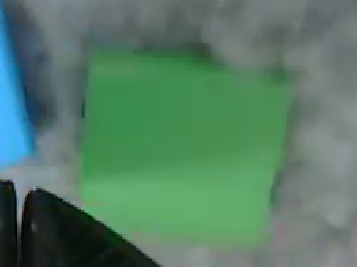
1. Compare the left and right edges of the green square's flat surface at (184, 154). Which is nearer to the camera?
The left edge
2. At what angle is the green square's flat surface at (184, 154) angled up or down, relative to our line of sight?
Down by 30 degrees
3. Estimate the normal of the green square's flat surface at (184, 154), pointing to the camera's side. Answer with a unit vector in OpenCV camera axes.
x=0.14, y=0.47, z=-0.87
